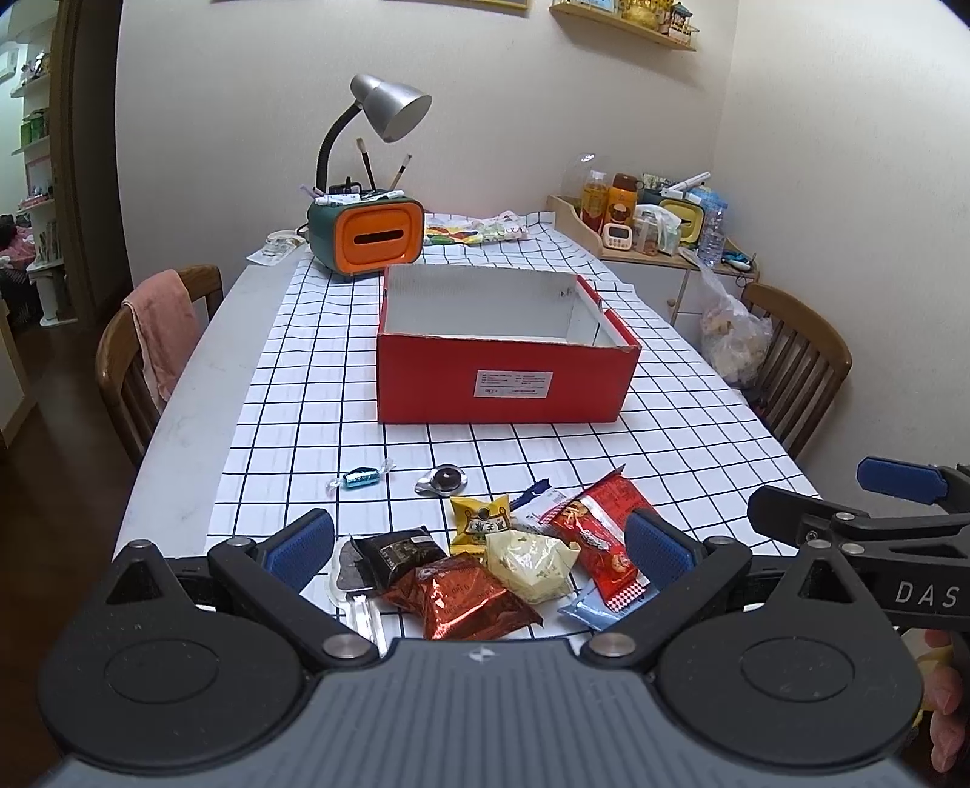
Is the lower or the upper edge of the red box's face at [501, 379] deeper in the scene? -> lower
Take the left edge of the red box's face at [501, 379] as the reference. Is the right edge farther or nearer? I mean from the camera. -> farther
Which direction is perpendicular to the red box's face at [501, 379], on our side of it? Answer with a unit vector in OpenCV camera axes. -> (0.13, 0.63, -0.76)
